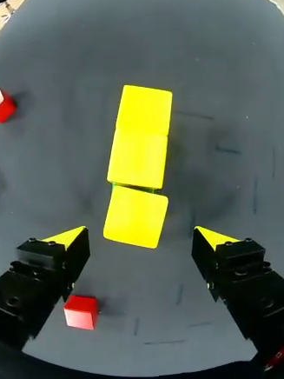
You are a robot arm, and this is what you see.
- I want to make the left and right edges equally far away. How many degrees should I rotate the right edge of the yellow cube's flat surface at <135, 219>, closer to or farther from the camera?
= 0 degrees
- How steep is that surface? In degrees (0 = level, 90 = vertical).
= 1 degree
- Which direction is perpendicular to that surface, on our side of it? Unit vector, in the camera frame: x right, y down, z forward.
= [0.04, 0.00, -1.00]
